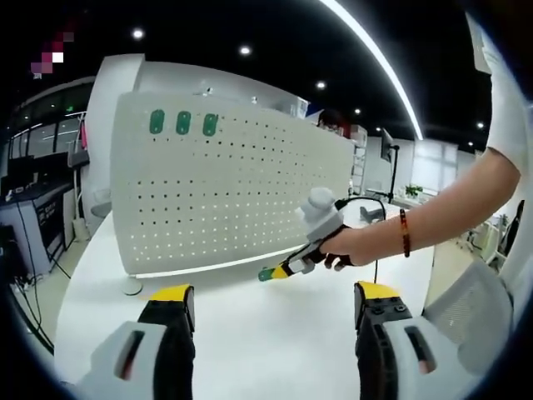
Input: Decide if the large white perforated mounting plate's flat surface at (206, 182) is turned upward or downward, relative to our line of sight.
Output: down
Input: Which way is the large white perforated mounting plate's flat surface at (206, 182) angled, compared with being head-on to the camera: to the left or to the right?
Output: right
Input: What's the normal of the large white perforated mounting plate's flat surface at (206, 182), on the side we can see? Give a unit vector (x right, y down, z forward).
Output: x=0.55, y=0.24, z=-0.80
